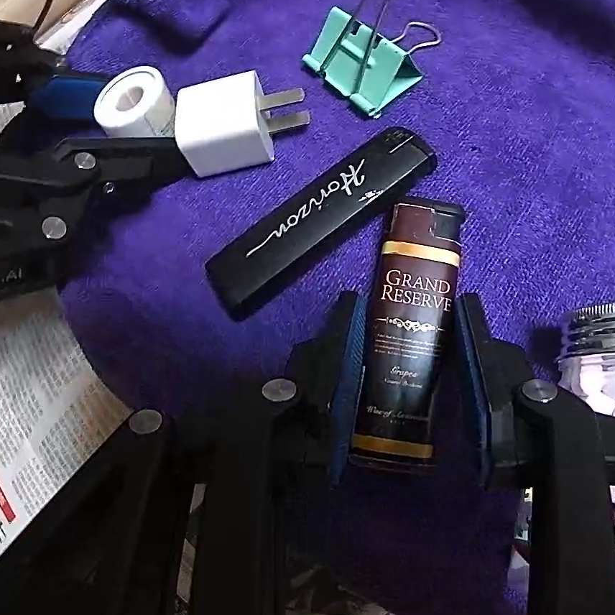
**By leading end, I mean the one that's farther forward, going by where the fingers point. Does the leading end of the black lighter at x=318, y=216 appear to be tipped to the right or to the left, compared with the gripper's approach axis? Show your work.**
Ends: right x=423, y=136; left x=215, y=297
Axis, left to right (right, down, forward): [0.78, -0.63, -0.03]
Fingers: [0.21, -0.49, 0.85]
Result: right

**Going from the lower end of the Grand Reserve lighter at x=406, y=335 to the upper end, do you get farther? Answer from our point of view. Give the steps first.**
Ends: upper x=426, y=199; lower x=386, y=470
Axis, lower to upper (right, down, forward): [0.22, -0.95, 0.22]
Result: yes

